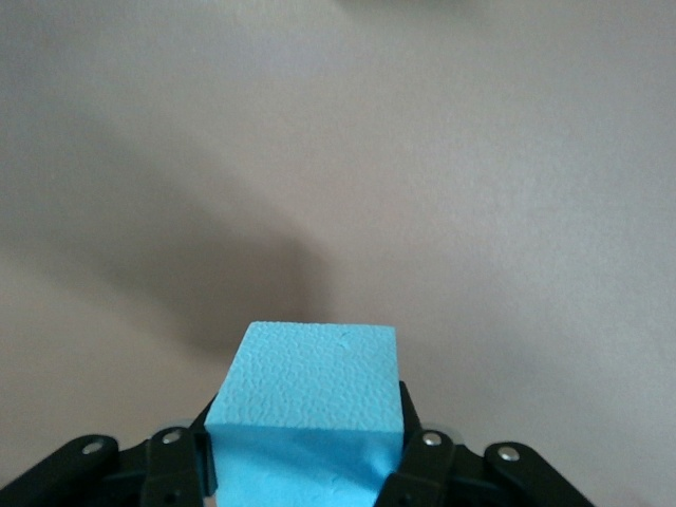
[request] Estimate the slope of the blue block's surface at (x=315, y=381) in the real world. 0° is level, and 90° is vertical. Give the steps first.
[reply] Normal (right, down, forward): (0.05, -0.90, -0.44)
Up: (0.02, 0.30, -0.96)
Result: 81°
